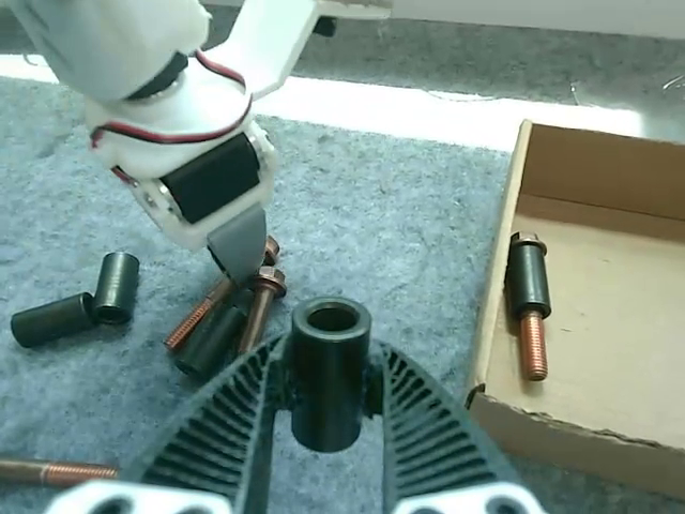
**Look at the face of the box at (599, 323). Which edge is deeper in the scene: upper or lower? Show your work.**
Normal (right, down, forward): x=-0.07, y=-0.61, z=-0.79
Result: the upper edge

